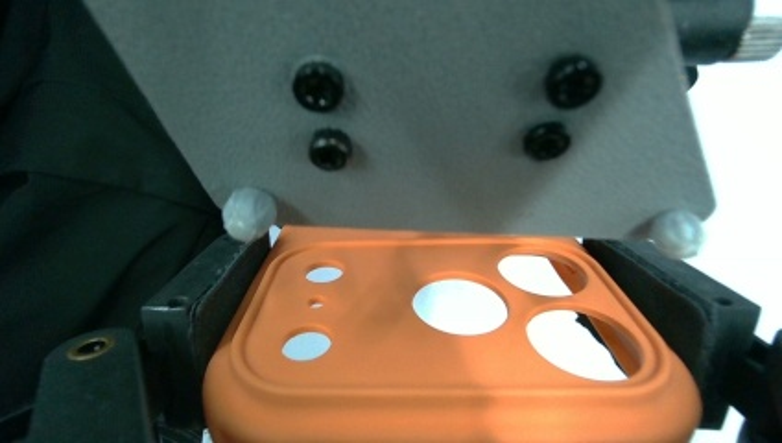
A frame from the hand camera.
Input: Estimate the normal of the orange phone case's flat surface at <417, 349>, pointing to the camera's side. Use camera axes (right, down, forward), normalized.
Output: (-0.01, -0.86, -0.51)
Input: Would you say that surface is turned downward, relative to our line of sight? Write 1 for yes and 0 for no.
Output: 0
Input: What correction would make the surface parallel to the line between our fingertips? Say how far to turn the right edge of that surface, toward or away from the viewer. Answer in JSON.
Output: {"turn": "away", "degrees": 1}
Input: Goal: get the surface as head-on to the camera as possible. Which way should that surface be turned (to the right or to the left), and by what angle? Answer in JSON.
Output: {"turn": "left", "degrees": 3}
